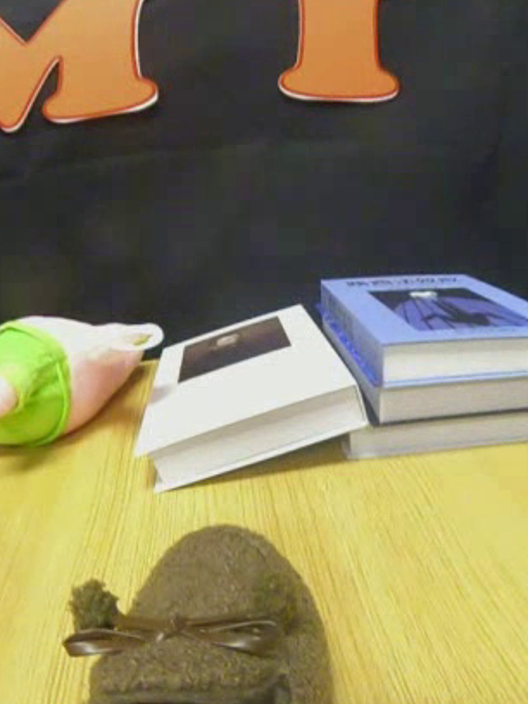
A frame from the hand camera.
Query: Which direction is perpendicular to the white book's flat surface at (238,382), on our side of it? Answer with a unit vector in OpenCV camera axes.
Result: (-0.32, -0.89, -0.33)
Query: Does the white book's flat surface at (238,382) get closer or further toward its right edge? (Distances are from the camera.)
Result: closer
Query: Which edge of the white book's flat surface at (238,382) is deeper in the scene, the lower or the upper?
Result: upper
